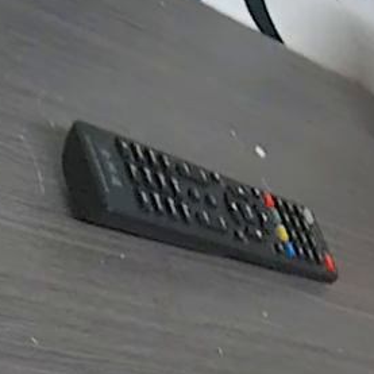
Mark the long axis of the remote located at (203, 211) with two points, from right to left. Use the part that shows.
(343, 256) and (60, 165)
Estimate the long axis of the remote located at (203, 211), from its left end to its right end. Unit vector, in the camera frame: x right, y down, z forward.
[0.69, 0.21, 0.69]
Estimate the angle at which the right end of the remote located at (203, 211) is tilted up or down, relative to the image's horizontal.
18° down.
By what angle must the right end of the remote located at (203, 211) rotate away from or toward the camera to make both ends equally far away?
Turn it 46° toward the camera.
